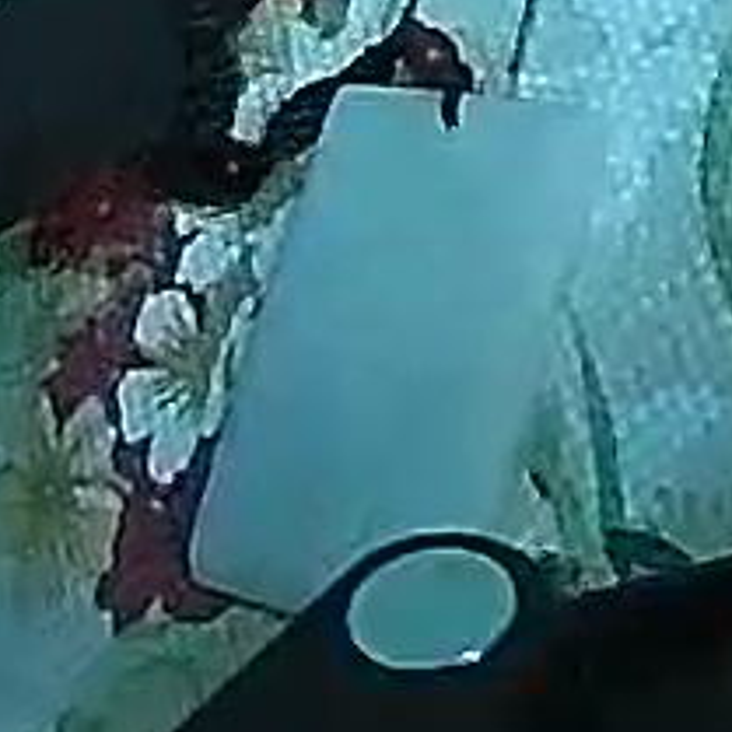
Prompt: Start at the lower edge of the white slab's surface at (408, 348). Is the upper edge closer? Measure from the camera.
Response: No.

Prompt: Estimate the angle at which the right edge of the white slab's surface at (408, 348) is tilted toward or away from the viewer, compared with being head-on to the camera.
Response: Toward the viewer by 39°.

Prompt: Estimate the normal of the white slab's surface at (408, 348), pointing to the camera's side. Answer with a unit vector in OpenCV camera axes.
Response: (-0.61, -0.34, -0.72)

